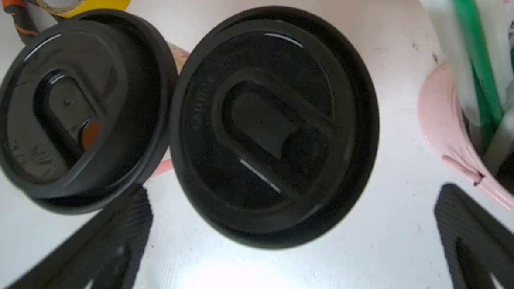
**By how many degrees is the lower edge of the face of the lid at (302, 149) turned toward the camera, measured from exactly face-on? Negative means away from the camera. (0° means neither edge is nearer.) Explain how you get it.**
Normal (right, down, forward): [-0.32, 0.16, -0.93]
Result: -11

